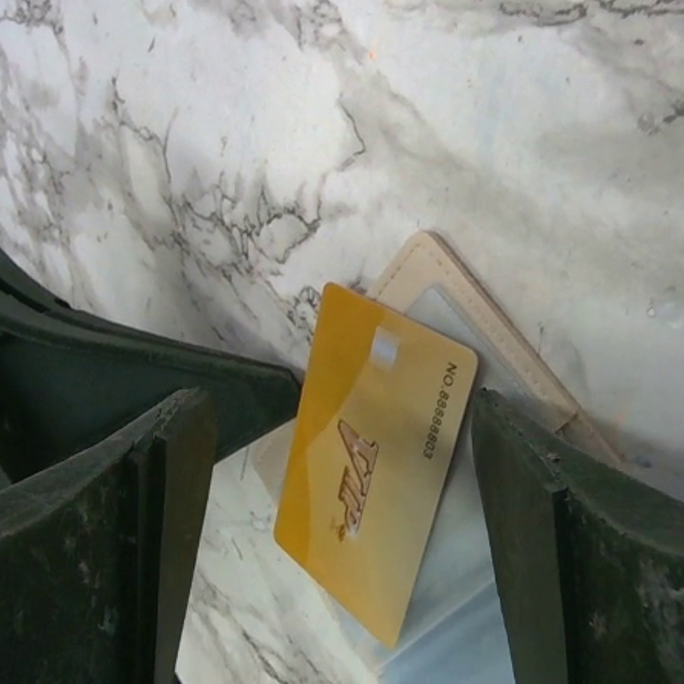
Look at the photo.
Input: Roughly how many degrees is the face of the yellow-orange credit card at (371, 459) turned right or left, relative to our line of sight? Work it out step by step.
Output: Normal (right, down, forward): [-0.69, 0.15, -0.71]
Result: 43 degrees left.
